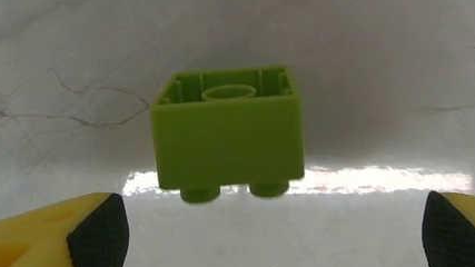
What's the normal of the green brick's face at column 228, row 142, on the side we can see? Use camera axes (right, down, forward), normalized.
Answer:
x=-0.02, y=0.30, z=-0.95
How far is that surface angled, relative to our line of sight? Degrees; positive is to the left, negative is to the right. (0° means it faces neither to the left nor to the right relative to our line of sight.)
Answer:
3
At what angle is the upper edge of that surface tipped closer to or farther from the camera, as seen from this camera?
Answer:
closer to the camera by 19 degrees
